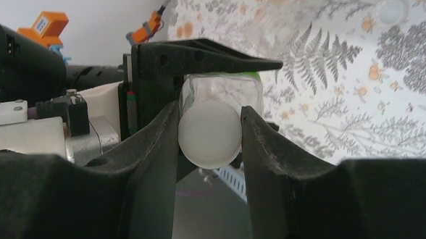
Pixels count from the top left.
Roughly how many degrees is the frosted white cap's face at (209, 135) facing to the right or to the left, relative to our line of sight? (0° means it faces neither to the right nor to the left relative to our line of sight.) 2 deg right
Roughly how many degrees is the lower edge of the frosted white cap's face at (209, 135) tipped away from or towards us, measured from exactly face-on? 8 deg away
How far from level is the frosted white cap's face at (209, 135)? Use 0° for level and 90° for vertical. 58 deg
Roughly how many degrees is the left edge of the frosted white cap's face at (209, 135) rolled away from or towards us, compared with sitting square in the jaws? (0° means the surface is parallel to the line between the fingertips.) 4 deg towards
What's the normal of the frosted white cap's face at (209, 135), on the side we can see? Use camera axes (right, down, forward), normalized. x=0.06, y=0.09, z=-0.99
